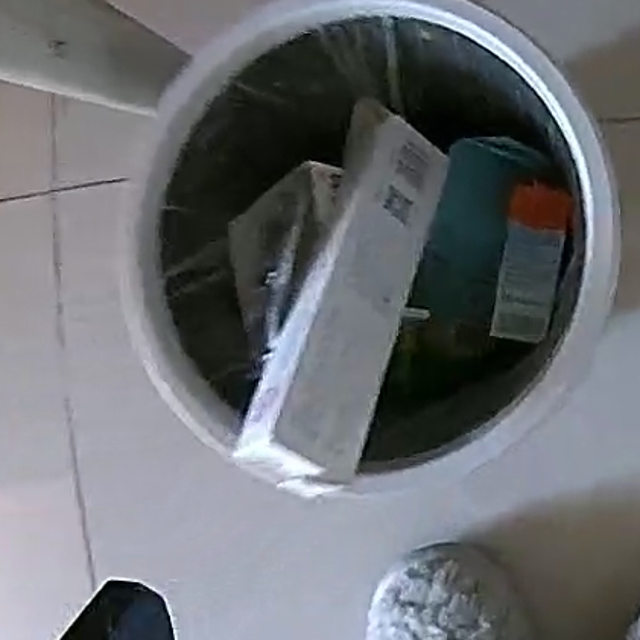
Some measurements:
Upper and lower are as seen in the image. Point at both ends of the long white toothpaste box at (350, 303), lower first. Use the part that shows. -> (290, 489) and (416, 118)
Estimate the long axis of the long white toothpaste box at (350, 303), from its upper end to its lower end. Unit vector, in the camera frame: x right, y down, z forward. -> [-0.28, 0.79, -0.54]
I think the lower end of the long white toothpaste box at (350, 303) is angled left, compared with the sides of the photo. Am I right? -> Yep
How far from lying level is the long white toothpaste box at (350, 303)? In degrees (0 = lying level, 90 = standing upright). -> 38°
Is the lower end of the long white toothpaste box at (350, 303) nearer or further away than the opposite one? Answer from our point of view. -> Nearer
